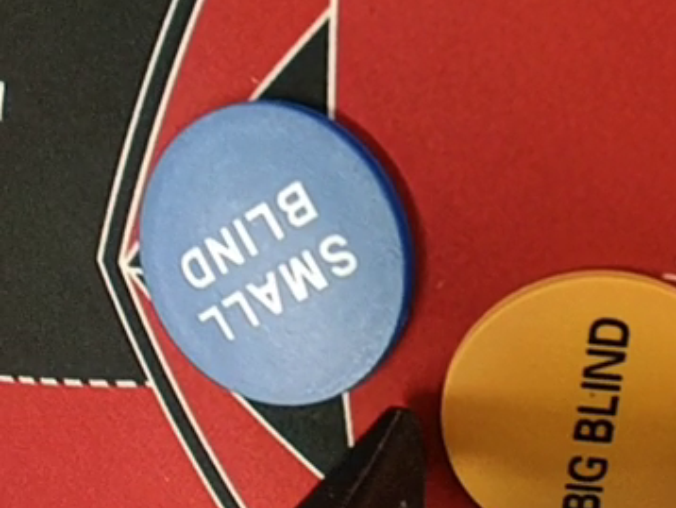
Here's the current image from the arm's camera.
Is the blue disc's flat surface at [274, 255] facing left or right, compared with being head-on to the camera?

Left.

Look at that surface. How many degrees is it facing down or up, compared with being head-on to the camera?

12° down.

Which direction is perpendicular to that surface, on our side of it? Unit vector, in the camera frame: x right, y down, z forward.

x=-0.34, y=0.19, z=-0.92

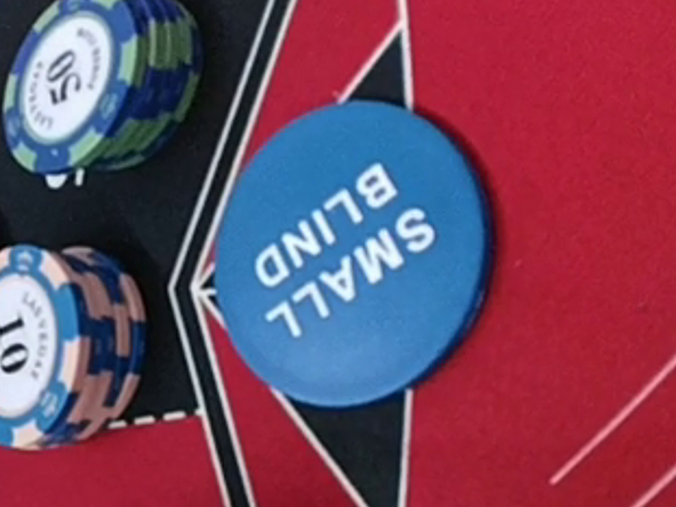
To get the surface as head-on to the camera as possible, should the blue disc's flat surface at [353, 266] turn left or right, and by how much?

Turn it 27° right.

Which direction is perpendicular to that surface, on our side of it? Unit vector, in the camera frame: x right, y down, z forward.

x=-0.47, y=-0.18, z=-0.86

